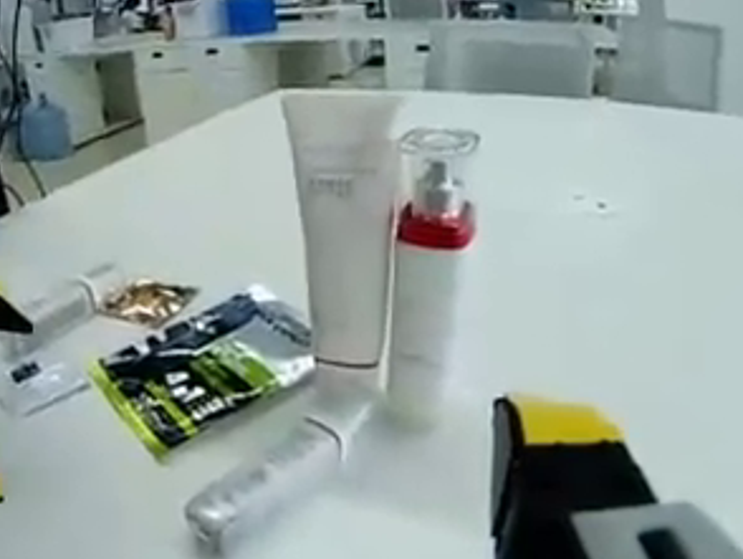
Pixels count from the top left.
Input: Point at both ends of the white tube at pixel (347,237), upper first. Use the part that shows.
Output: (337,91) and (349,384)
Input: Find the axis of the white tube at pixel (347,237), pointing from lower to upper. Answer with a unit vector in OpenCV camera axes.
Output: x=-0.02, y=-0.89, z=-0.45
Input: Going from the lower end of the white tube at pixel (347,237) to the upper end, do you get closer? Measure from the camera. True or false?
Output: true
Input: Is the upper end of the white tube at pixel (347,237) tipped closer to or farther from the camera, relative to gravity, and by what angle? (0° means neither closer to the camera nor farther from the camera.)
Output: farther by 5°
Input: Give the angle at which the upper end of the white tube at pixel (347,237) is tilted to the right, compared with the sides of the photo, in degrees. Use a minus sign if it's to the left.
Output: -2
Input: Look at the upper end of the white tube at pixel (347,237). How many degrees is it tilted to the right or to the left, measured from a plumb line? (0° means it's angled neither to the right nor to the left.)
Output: left by 1°
